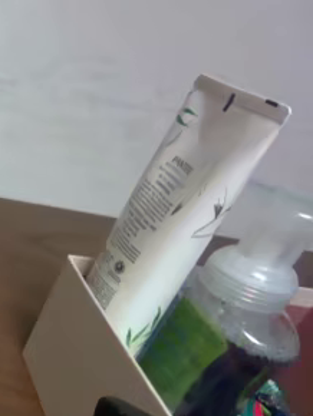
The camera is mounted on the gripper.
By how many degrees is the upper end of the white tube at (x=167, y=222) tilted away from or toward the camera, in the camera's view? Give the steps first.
Ends: upper (x=243, y=82); lower (x=103, y=340)
Axis, lower to upper (right, down, forward): x=0.39, y=-0.91, z=-0.15
Result: Toward by 10 degrees
